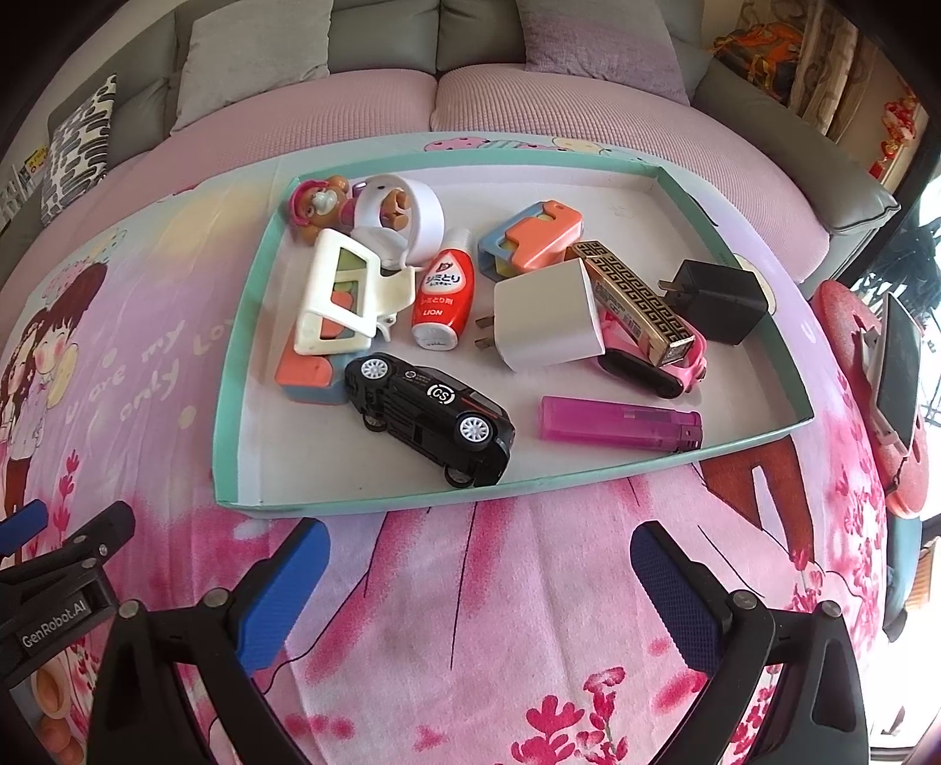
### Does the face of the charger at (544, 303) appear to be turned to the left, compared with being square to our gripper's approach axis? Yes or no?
yes

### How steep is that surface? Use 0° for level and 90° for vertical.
31 degrees

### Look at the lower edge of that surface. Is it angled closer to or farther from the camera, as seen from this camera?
closer

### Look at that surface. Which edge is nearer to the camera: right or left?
right

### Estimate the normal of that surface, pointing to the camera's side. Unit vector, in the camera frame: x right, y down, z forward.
[-0.50, -0.38, -0.78]

